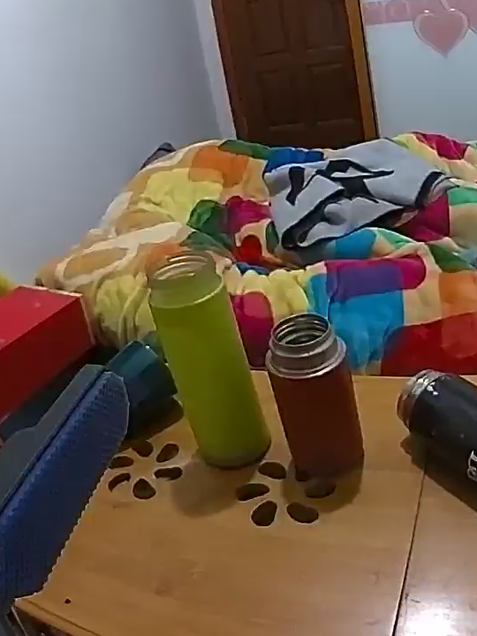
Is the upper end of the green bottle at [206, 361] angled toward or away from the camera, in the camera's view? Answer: Toward the camera
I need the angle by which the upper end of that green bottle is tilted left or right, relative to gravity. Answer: 1° left
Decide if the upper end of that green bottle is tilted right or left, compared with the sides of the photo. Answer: Left
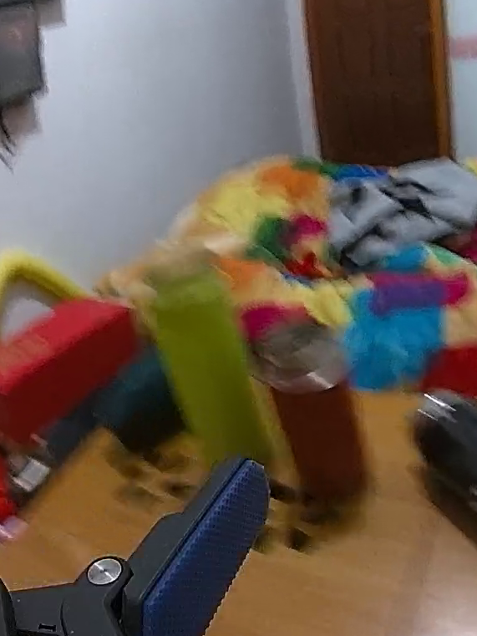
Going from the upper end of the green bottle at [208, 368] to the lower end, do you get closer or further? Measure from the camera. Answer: Further
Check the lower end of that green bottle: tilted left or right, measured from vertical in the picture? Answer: Right
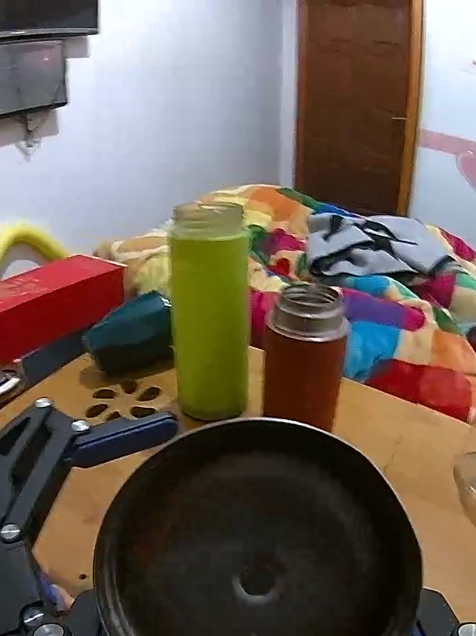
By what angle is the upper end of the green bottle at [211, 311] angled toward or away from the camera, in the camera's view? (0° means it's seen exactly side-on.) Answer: 23° toward the camera
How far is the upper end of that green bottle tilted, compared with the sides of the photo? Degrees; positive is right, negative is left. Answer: -2
